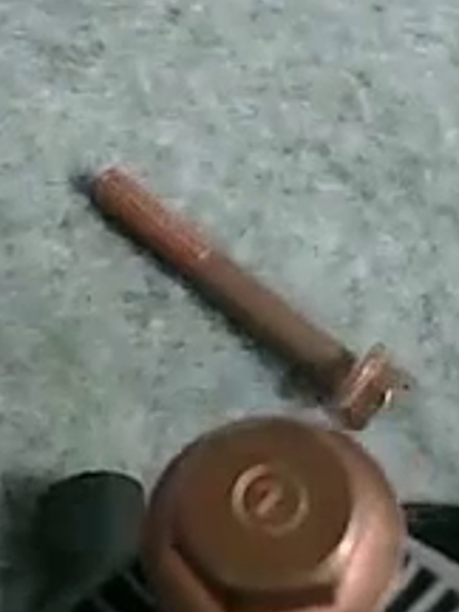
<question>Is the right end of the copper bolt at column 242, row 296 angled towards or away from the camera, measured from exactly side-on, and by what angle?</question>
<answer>5° towards the camera</answer>
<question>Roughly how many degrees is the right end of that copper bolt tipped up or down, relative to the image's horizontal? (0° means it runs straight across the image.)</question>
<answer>39° down</answer>
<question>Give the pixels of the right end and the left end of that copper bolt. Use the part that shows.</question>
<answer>column 387, row 411 and column 93, row 177</answer>
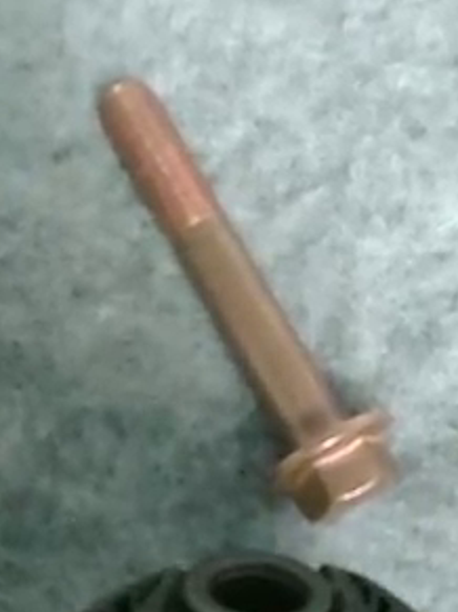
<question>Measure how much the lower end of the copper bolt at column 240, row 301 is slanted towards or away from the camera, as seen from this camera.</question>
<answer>22° towards the camera</answer>
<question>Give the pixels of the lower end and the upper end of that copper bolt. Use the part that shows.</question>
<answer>column 355, row 503 and column 115, row 82</answer>
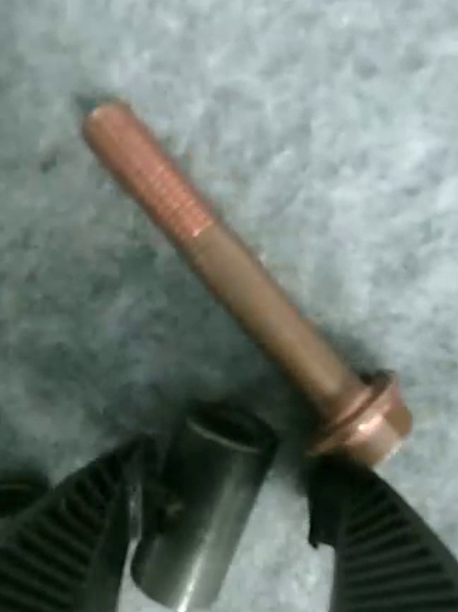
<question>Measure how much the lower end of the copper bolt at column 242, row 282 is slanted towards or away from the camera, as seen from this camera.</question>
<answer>0°</answer>
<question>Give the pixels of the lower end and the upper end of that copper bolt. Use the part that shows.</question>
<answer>column 393, row 452 and column 88, row 109</answer>
